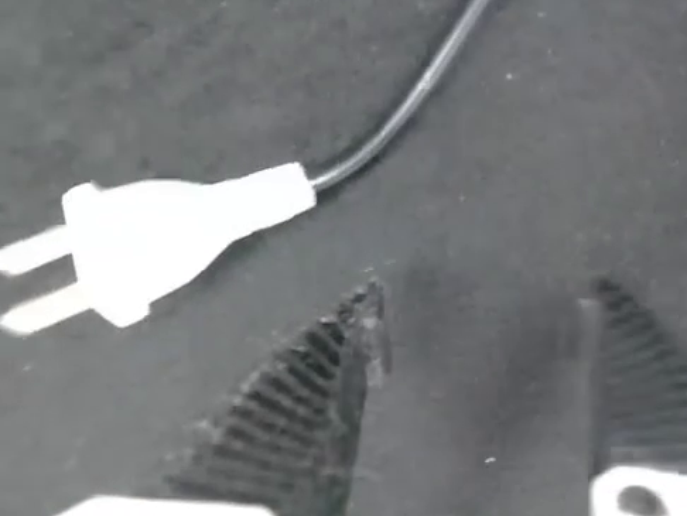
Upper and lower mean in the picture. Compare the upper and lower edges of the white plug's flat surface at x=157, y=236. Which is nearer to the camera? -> upper
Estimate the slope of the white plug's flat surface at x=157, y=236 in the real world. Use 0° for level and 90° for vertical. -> 0°
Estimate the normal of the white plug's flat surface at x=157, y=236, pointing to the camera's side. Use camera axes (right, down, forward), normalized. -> (0.06, 0.42, -0.91)
